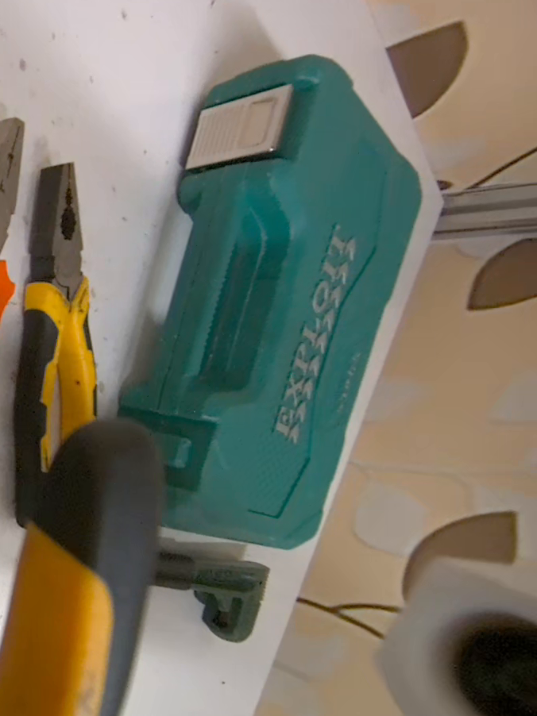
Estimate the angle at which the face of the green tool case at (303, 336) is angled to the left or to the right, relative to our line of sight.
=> 70° right
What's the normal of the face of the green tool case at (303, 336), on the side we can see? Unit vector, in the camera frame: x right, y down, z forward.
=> (0.92, 0.13, -0.37)
